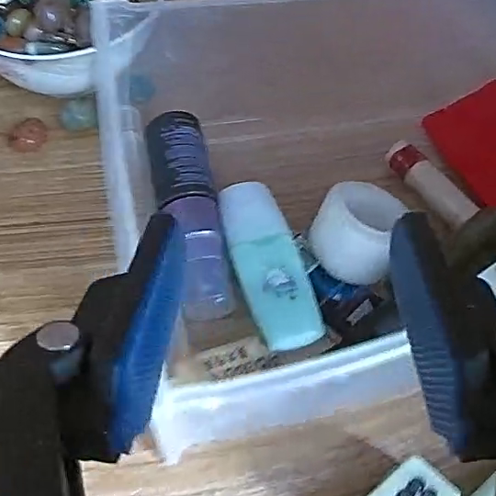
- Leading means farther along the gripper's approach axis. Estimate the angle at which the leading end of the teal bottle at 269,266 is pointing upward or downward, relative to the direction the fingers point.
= 31 degrees up.
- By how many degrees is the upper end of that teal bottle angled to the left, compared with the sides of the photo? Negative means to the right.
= 20
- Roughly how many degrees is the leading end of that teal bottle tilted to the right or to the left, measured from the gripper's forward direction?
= 21 degrees left.
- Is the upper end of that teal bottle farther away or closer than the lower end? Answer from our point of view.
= Farther away.
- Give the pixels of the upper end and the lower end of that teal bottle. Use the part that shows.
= 239,181 and 300,349
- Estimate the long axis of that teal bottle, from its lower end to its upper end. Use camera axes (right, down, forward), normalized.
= (-0.28, -0.84, 0.46)
